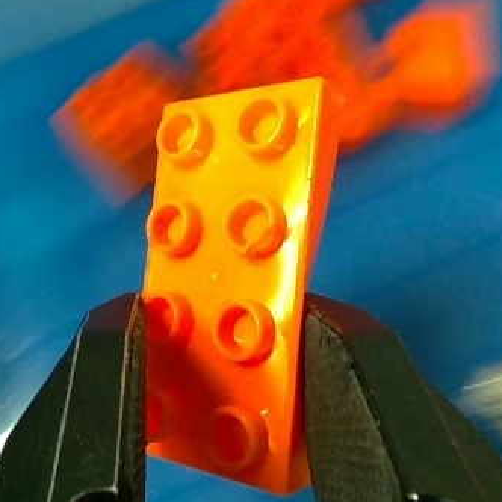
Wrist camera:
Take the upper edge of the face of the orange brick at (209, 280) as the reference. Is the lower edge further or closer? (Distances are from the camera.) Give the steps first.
Normal (right, down, forward): [-0.38, -0.22, -0.90]
Result: Closer.

